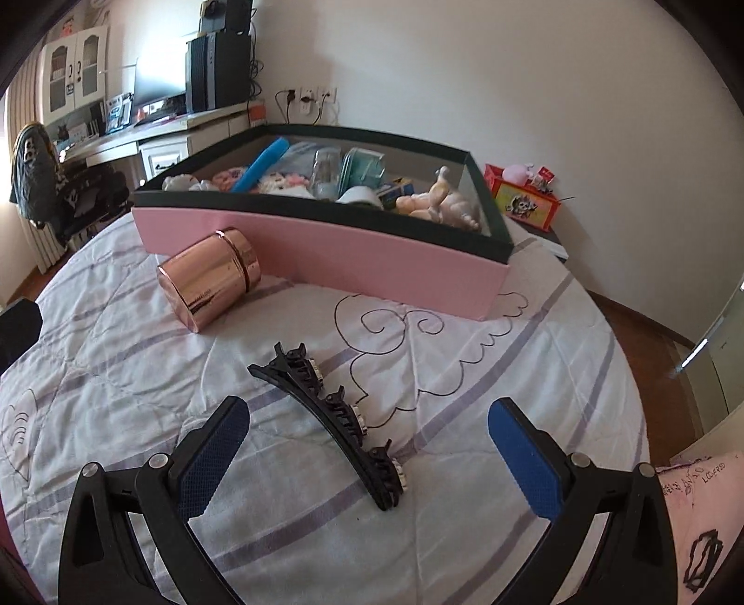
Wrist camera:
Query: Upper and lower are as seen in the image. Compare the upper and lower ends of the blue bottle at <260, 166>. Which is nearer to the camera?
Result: lower
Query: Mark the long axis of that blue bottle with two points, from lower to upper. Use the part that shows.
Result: <235, 195> and <287, 139>
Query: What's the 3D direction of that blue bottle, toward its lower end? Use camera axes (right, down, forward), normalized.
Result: [-0.35, 0.84, -0.42]
